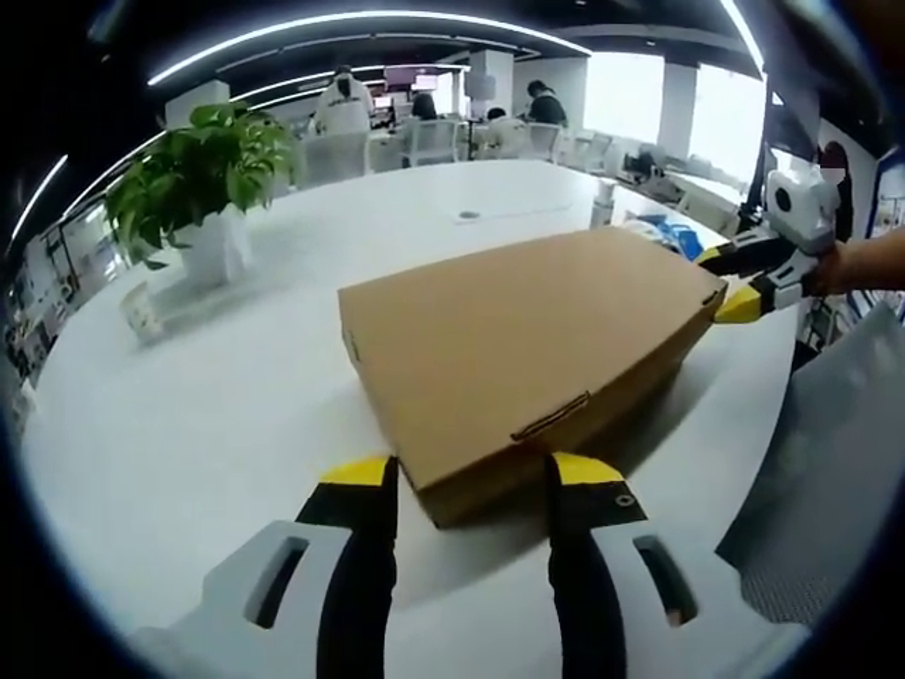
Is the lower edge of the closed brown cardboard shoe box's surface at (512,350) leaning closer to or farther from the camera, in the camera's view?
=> Closer to the camera.
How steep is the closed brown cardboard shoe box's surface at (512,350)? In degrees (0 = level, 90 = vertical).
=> 1 degree.
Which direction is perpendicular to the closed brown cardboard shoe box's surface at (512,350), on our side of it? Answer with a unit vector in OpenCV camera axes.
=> [-0.05, -0.73, -0.69]
